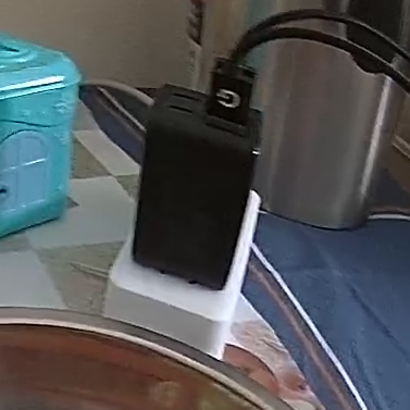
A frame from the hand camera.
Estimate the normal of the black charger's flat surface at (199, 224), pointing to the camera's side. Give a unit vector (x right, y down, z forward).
x=-0.14, y=0.48, z=-0.86
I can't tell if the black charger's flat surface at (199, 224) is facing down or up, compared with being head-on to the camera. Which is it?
down
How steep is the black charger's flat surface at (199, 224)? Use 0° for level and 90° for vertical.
88 degrees
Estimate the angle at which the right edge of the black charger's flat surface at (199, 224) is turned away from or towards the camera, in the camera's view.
10 degrees towards
